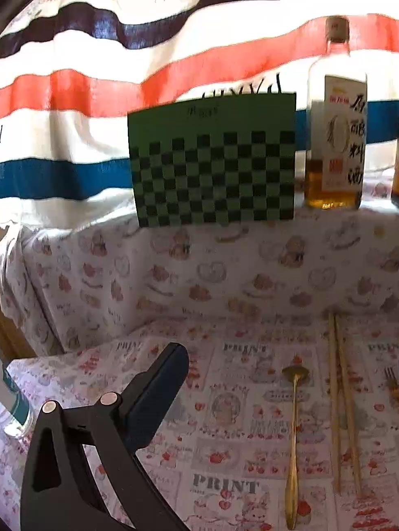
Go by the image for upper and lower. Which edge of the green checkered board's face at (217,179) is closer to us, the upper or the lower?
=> Upper
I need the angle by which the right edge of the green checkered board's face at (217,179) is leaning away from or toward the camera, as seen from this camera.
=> 11° toward
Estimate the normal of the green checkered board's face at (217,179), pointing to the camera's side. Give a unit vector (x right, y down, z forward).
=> x=-0.23, y=0.50, z=-0.83
